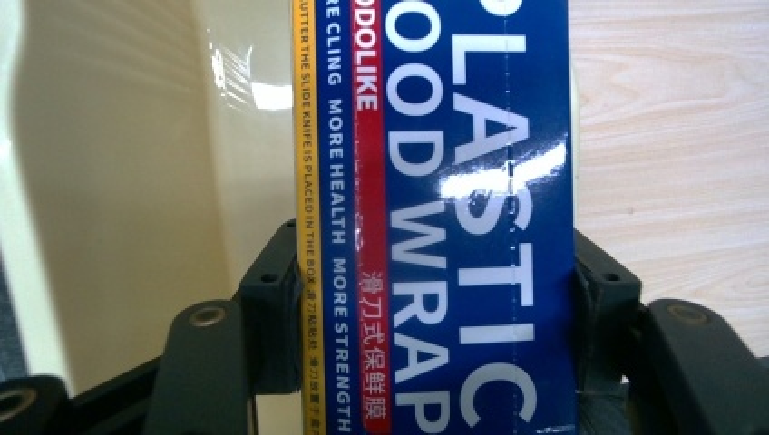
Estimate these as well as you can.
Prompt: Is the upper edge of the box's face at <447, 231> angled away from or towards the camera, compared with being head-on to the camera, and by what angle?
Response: 3 degrees towards the camera

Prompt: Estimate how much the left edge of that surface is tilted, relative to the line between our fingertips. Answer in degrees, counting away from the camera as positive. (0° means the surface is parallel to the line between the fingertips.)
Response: -1

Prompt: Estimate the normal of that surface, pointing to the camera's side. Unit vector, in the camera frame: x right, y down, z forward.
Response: [0.02, 0.02, -1.00]

